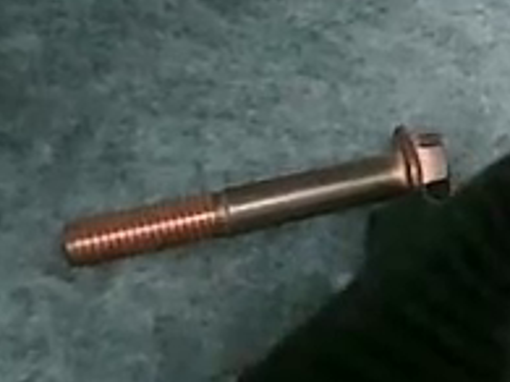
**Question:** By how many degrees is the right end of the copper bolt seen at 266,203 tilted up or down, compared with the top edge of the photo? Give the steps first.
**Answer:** Ends: right 446,162; left 63,249
Result: 13° up.

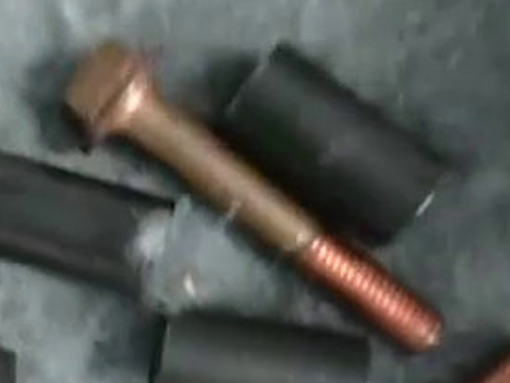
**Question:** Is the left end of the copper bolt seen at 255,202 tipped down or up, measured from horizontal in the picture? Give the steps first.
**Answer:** Ends: left 79,67; right 438,341
Result: Up.

